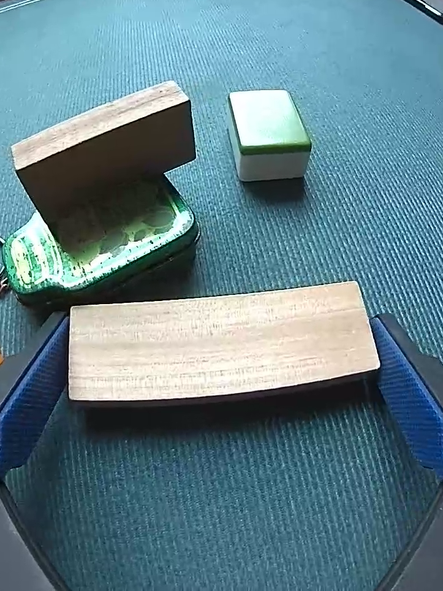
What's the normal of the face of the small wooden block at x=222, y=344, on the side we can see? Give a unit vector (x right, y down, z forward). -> [0.03, -0.39, -0.92]
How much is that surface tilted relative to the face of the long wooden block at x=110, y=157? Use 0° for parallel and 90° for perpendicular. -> 83°
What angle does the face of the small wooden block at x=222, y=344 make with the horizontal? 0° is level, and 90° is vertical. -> 2°
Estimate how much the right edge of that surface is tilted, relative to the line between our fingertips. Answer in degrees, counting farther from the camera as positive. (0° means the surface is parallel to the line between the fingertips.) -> 1
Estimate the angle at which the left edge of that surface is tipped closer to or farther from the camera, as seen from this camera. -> 2° closer
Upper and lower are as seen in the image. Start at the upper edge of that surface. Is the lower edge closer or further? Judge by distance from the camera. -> closer
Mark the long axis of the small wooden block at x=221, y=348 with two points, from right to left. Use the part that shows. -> x=374, y=328 and x=66, y=352
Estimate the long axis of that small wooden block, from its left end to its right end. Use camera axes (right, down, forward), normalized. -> [1.00, -0.07, 0.06]
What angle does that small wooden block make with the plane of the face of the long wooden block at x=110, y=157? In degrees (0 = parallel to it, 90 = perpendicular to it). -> 26°
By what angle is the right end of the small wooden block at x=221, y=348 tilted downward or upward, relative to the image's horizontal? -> 4° up
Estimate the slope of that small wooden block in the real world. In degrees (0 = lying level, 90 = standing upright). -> 1°
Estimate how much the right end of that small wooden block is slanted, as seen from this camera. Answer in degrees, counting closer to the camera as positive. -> -3
